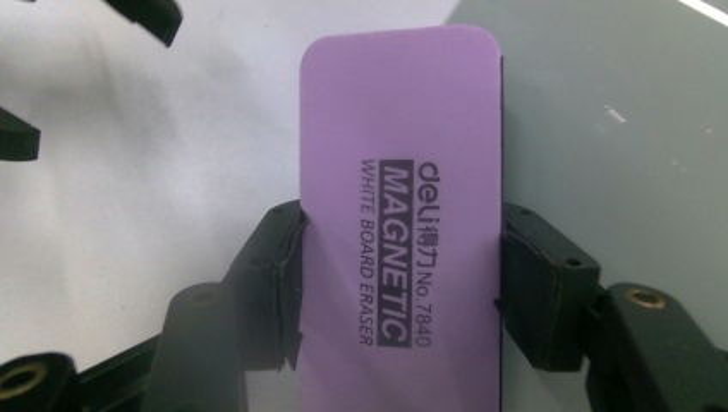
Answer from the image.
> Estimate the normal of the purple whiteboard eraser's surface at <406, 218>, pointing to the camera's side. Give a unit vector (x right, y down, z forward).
[-0.20, -0.04, -0.98]
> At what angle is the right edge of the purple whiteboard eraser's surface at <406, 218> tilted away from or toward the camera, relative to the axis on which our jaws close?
12° toward the camera
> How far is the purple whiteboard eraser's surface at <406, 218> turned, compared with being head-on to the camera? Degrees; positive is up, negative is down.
0
